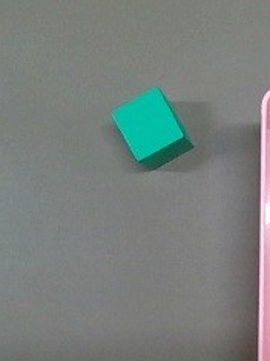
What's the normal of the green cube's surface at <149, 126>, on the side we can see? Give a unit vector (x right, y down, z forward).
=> [-0.29, -0.07, -0.96]
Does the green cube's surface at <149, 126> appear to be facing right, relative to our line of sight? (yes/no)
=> no
